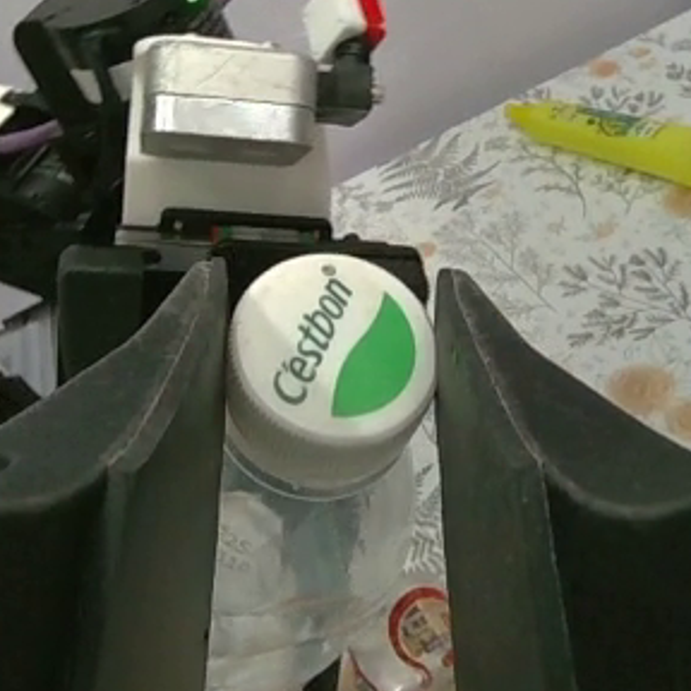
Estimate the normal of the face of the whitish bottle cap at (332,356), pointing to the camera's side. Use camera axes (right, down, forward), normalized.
[0.16, -0.44, -0.89]
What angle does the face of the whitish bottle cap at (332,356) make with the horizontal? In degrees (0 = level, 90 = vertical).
35 degrees.
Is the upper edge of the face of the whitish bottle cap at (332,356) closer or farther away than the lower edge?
Farther away.
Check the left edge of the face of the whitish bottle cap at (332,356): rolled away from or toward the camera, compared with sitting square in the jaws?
Toward the camera.
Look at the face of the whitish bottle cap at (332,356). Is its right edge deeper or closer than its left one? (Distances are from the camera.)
Deeper.
